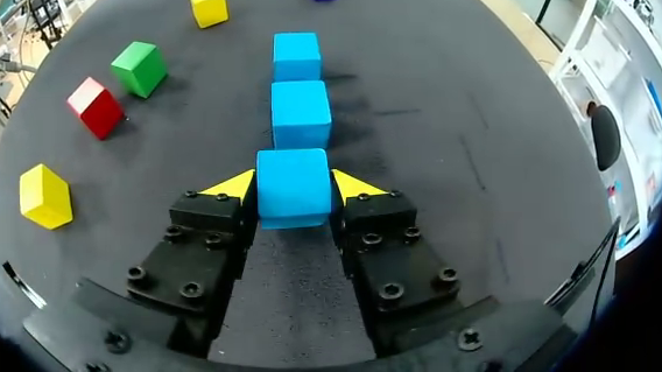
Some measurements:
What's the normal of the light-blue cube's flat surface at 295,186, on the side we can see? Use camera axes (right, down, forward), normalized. (0.13, -0.30, -0.94)
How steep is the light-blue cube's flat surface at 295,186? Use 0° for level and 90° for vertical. 2°
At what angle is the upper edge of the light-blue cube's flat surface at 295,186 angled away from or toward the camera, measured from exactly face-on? away from the camera by 18°
